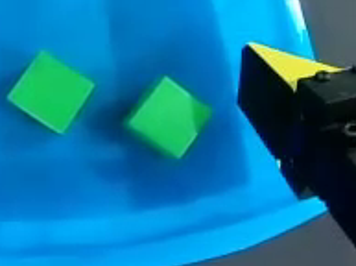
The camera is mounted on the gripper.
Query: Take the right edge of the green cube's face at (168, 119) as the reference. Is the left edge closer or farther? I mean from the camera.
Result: Closer
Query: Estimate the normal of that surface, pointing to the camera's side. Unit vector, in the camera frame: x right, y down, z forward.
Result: x=0.27, y=-0.05, z=-0.96
